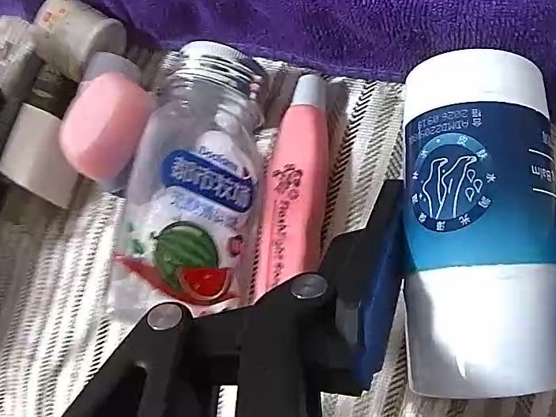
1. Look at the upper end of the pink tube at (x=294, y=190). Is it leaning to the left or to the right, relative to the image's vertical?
right
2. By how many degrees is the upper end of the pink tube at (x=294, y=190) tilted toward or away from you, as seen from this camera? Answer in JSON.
{"direction": "away", "degrees": 18}
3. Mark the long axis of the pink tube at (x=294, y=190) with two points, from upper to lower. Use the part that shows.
(x=316, y=75) and (x=278, y=306)
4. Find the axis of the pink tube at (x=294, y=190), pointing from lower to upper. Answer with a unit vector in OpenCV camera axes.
[0.18, -0.95, 0.25]
